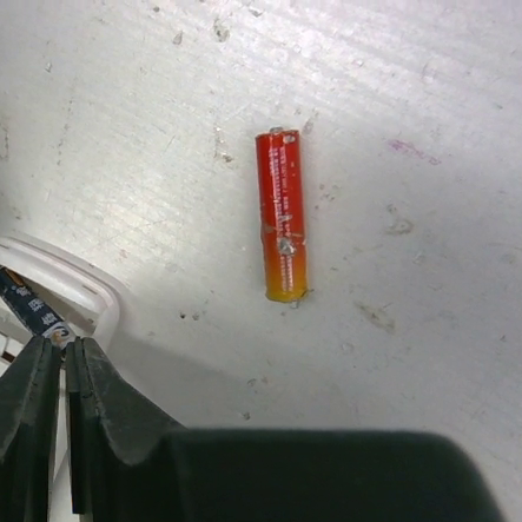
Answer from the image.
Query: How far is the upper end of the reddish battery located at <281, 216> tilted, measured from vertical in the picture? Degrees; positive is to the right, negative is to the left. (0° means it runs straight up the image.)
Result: -3
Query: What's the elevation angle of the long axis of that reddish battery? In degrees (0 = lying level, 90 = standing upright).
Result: 1°.
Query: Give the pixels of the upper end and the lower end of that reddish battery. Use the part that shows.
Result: <276, 127> and <286, 302>
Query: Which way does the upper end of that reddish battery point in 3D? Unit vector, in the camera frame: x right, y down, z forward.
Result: x=-0.06, y=-0.99, z=-0.16
